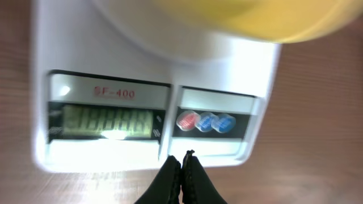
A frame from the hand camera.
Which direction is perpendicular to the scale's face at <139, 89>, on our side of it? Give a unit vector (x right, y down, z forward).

[0.32, 0.29, -0.90]

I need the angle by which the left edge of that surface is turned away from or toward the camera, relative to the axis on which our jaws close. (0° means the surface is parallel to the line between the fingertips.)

Toward by 19°

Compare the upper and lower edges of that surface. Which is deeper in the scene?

Lower

